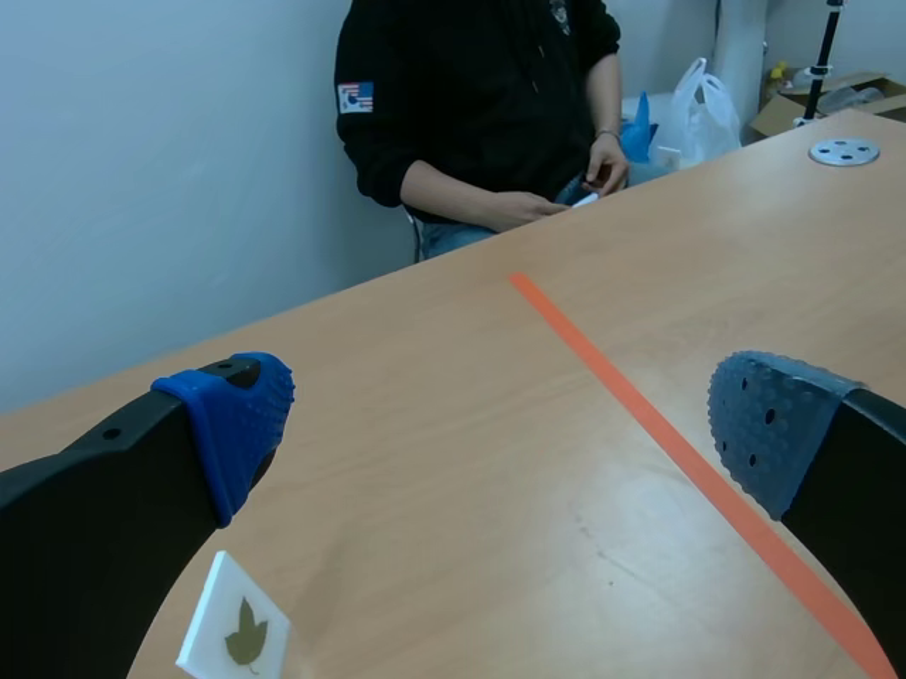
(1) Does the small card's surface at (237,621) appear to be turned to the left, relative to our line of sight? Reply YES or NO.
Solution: NO
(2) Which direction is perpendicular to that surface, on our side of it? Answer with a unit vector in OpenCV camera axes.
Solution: [0.97, -0.19, -0.18]
